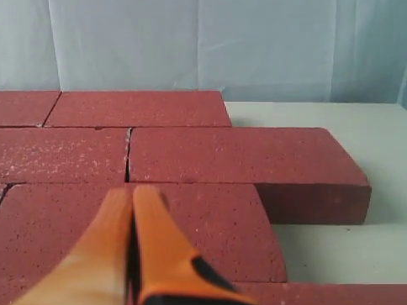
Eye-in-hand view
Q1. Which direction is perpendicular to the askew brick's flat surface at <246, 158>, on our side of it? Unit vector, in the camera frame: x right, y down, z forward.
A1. [0.05, -0.85, -0.52]

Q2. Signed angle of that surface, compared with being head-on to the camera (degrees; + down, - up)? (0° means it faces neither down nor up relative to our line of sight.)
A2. -58

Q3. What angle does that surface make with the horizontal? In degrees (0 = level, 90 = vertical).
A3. 1 degree.

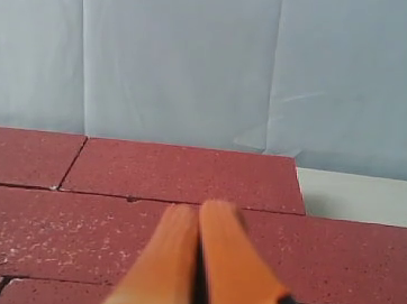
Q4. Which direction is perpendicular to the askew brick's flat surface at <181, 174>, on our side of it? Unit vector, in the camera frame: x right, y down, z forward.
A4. [0.09, -0.88, -0.46]

